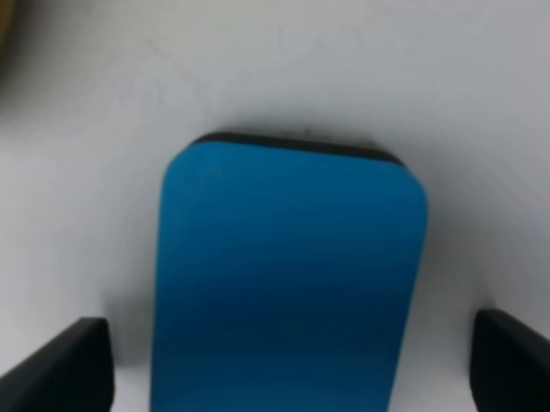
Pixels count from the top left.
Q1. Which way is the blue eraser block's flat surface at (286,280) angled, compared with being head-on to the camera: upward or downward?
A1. Down.

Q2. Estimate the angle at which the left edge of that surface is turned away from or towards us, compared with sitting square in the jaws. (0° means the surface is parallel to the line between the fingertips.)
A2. 2° away.

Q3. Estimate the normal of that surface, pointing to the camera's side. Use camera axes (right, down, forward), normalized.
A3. x=-0.01, y=0.26, z=-0.96

